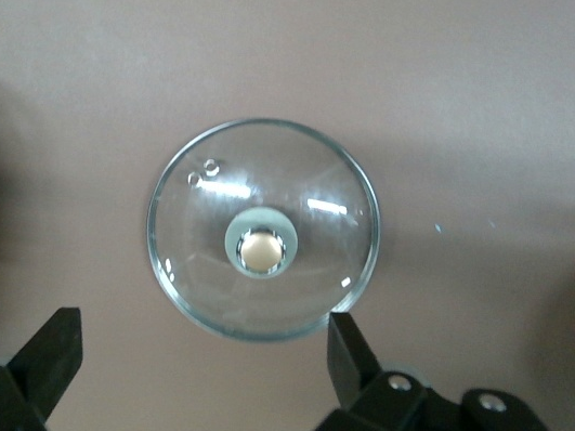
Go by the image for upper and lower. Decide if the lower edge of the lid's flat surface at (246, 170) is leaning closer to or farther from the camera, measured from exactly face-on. farther from the camera
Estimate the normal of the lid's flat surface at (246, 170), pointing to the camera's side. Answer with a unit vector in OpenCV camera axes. (0.09, 0.25, -0.96)
